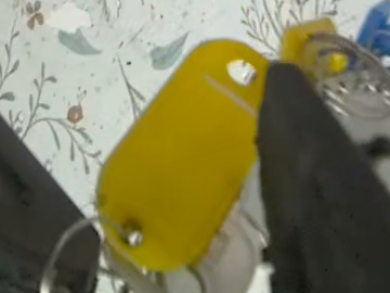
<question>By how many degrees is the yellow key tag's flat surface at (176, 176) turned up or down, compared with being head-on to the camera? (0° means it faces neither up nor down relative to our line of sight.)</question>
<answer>23° up.</answer>
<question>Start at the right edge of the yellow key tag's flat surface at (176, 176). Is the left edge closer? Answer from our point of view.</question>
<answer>No.</answer>
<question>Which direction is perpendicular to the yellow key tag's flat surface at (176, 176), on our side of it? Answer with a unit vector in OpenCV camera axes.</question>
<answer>(-0.15, -0.41, -0.90)</answer>
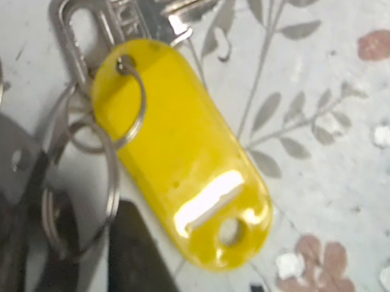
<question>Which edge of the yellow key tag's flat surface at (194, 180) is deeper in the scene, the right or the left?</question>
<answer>Right.</answer>
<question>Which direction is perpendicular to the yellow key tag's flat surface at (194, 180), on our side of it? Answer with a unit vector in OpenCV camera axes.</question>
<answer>(0.28, 0.32, -0.91)</answer>
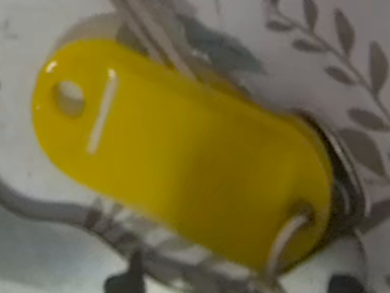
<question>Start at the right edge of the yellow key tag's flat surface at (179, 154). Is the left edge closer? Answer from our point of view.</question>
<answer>No.</answer>
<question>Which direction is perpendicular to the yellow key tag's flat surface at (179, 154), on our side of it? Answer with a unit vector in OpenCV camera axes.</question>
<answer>(-0.23, 0.36, -0.91)</answer>
